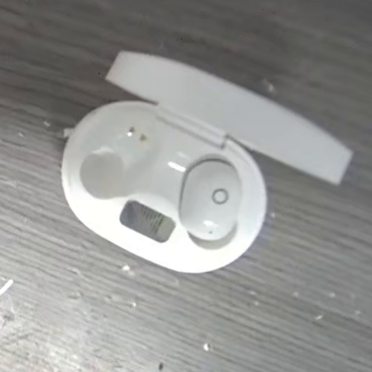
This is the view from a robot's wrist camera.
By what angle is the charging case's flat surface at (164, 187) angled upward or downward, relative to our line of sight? 13° down.
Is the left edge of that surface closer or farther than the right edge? Closer.
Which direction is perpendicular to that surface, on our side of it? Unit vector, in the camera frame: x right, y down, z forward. (0.21, 0.22, -0.95)
